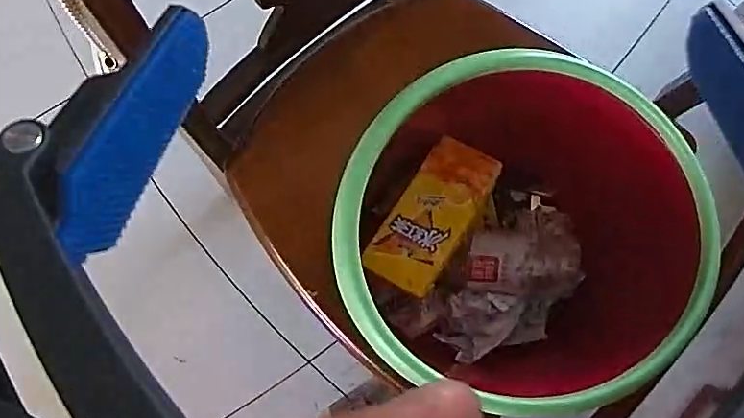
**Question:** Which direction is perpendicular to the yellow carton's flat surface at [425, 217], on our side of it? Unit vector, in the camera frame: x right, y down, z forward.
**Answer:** (0.04, -0.22, -0.98)

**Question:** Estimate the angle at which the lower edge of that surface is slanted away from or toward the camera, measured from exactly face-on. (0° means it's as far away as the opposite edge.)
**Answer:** toward the camera by 12°

